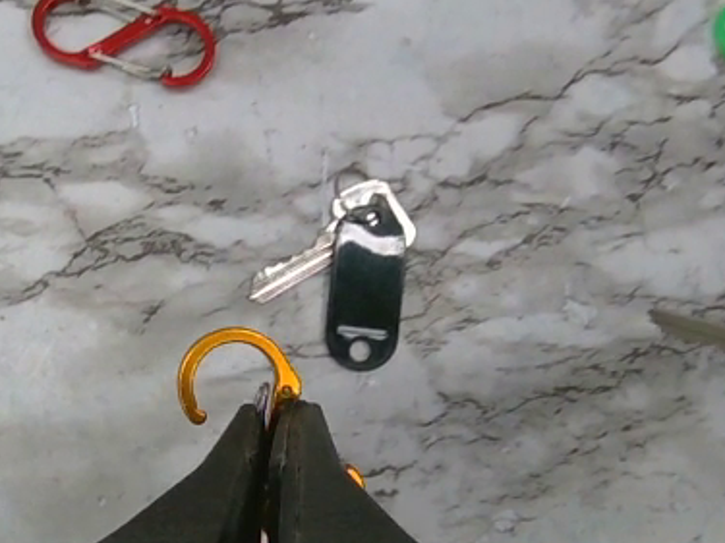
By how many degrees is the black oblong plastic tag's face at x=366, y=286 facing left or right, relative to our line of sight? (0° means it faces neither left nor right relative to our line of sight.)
13° right
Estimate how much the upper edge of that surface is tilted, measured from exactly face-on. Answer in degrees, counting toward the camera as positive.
-7
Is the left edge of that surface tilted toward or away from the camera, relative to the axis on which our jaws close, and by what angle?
9° toward the camera
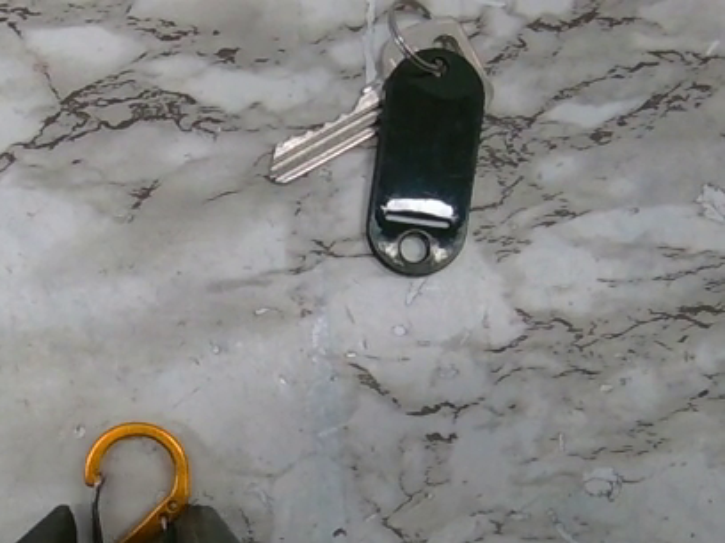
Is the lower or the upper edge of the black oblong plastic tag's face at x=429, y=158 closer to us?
The lower edge
